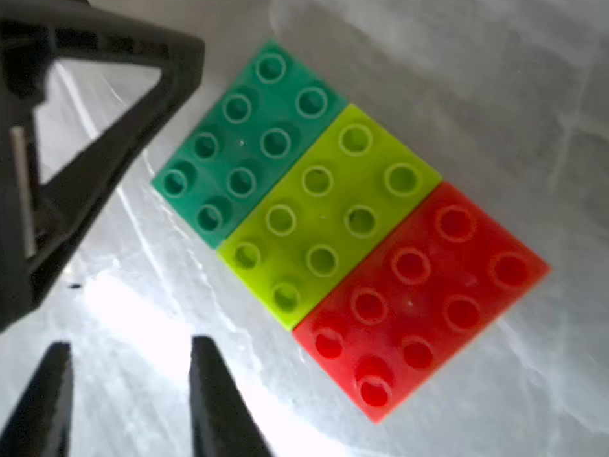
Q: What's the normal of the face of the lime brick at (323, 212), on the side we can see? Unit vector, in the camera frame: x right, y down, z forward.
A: [-0.02, 0.13, -0.99]
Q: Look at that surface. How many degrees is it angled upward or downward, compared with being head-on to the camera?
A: downward by 6 deg
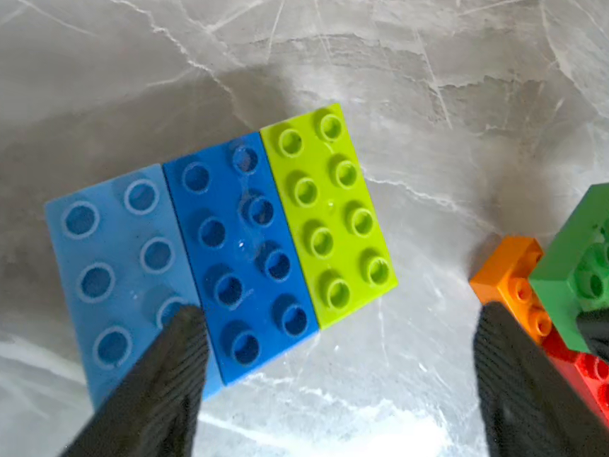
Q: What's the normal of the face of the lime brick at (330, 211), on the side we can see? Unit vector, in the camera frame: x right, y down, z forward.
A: [0.35, 0.02, -0.94]
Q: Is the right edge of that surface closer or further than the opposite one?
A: further
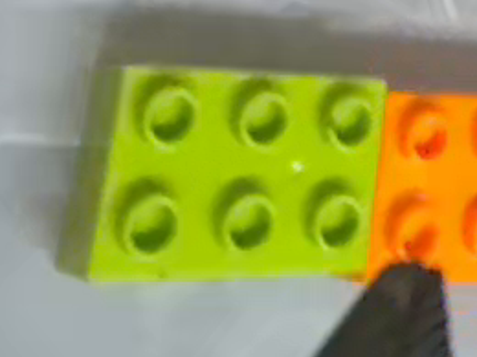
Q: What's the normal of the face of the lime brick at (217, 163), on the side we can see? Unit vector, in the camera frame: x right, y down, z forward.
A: [0.30, 0.03, -0.95]
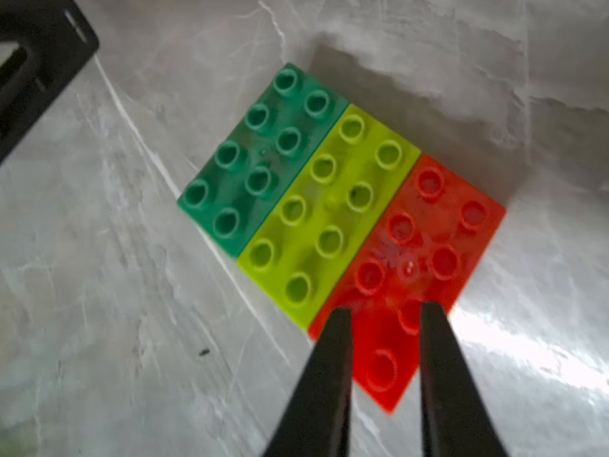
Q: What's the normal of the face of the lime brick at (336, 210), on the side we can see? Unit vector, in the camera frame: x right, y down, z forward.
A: [-0.31, -0.14, -0.94]
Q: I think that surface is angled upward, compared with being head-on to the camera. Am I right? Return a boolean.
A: true
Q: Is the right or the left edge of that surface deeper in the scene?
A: the left edge
